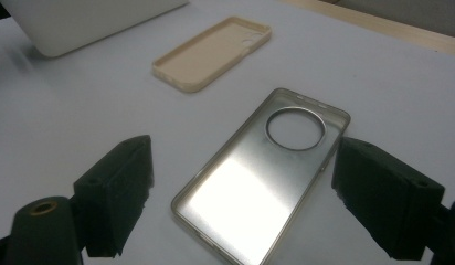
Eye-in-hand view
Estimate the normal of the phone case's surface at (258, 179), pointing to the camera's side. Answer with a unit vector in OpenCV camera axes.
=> (-0.05, -0.65, -0.76)
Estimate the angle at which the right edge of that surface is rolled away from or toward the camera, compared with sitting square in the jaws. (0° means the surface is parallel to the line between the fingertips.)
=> toward by 4 degrees
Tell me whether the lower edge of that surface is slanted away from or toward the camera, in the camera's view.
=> toward
